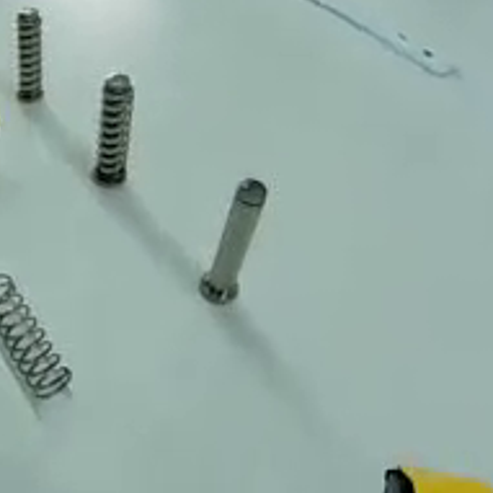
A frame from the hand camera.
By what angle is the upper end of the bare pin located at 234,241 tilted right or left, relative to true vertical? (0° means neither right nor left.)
1 degree left.
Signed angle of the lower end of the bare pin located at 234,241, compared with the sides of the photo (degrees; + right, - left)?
-19
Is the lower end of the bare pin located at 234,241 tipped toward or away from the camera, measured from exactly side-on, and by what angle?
45 degrees away.
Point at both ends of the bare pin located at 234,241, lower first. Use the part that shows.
212,303 and 254,179
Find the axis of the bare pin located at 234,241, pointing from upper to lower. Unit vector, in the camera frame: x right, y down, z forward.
[-0.25, 0.67, 0.70]
